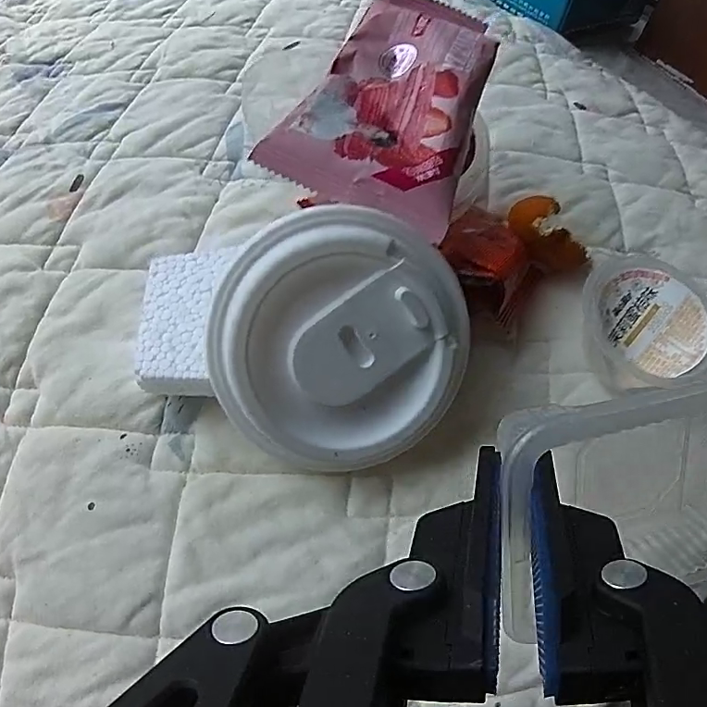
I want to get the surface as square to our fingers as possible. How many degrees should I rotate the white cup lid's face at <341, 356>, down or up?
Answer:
Turn it down by 3°
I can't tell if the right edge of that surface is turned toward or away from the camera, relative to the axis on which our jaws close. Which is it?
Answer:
Away
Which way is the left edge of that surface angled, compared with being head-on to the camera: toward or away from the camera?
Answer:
Toward
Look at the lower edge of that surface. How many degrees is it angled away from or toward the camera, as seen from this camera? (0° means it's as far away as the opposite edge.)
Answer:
Away by 15°
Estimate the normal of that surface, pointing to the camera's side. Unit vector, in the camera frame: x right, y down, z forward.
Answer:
(0.16, 0.25, -0.96)
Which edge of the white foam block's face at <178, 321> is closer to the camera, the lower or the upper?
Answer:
Lower
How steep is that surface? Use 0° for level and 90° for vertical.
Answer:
4°
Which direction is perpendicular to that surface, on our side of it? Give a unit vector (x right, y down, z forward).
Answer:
(-0.02, -0.52, -0.86)
